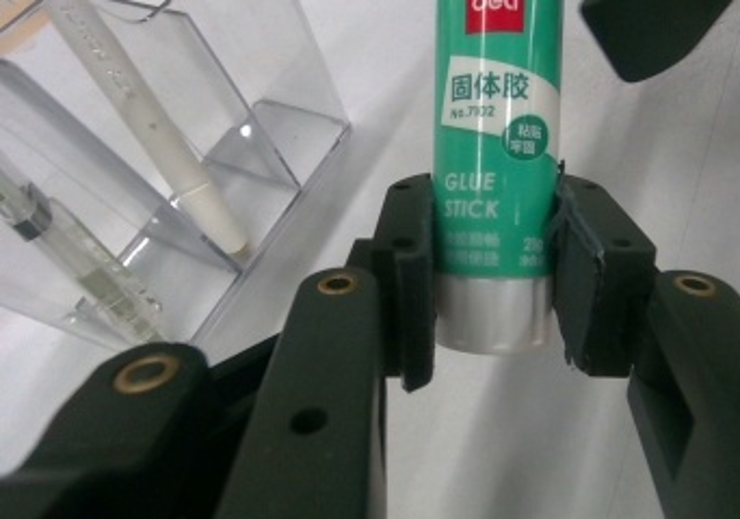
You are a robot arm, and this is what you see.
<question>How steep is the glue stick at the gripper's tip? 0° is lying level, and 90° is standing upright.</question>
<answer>34 degrees</answer>
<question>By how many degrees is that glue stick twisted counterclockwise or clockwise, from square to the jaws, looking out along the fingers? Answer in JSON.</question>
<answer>{"direction": "clockwise", "degrees": 1}</answer>
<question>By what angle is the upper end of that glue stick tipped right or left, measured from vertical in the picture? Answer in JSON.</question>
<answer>{"direction": "right", "degrees": 1}</answer>
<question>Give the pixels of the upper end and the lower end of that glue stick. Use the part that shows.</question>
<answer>(x=501, y=0) and (x=493, y=353)</answer>
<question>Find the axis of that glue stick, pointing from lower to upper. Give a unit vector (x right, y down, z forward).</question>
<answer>[0.00, -1.00, -0.09]</answer>
